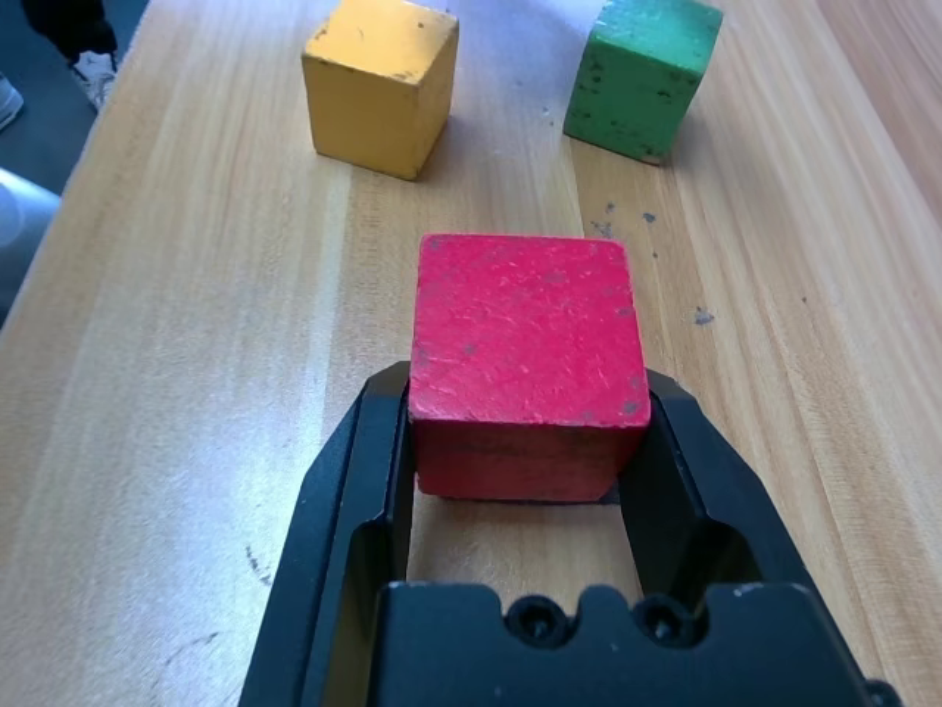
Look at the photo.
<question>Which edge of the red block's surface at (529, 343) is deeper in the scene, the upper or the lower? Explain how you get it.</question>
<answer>Normal (right, down, forward): (0.04, -0.52, -0.85)
Result: upper</answer>
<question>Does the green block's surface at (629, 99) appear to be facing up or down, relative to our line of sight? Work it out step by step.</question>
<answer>Normal (right, down, forward): (-0.36, 0.81, -0.46)
Result: down</answer>
